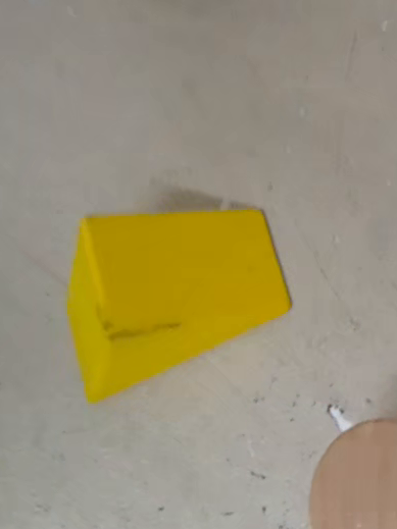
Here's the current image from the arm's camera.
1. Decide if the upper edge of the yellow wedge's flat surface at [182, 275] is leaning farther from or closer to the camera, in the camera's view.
Farther from the camera
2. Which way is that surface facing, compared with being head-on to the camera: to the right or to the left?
To the right
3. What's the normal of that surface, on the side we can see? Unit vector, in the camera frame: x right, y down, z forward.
[0.24, -0.43, -0.87]
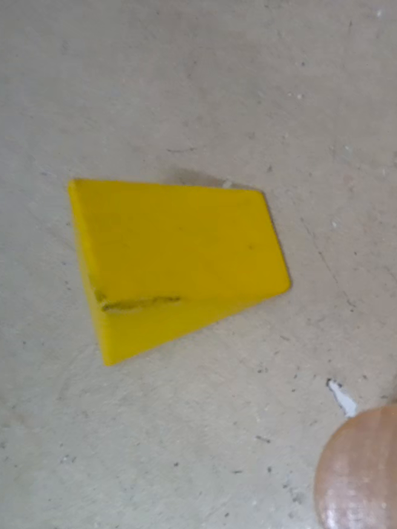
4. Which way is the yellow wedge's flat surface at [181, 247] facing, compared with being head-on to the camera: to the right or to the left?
To the right
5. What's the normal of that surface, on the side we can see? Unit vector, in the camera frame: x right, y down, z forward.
[0.16, -0.40, -0.90]
